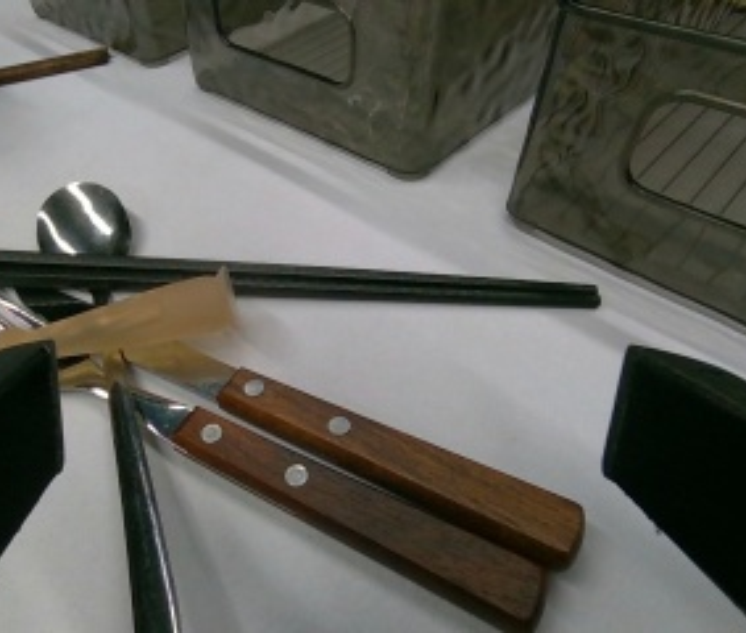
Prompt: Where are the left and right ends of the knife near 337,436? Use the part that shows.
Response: 129,341 and 579,545

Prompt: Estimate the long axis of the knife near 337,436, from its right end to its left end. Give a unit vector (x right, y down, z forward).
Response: x=-0.90, y=-0.31, z=0.32

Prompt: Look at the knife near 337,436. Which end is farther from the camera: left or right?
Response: Left

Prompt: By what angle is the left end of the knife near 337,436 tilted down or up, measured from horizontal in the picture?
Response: 24° up

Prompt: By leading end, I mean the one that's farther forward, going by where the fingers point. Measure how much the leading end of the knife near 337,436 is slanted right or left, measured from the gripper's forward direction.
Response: 57° left

